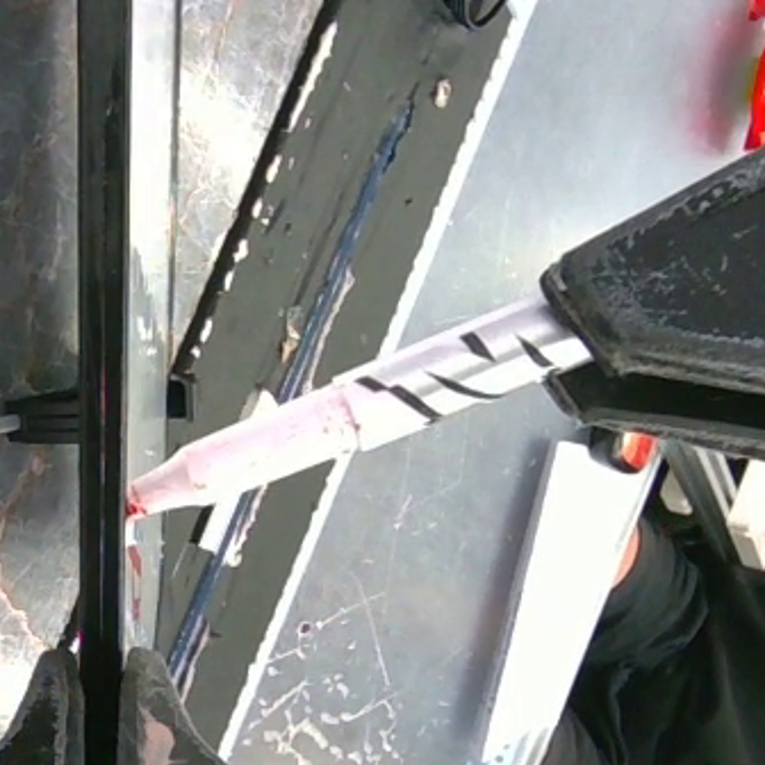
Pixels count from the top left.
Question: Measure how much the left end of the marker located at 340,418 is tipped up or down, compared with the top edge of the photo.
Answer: 22 degrees down

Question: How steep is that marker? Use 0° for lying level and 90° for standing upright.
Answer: 45 degrees

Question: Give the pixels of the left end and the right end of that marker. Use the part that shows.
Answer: 126,505 and 578,322

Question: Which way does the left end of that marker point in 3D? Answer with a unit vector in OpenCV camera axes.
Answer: (-0.93, 0.37, -0.03)

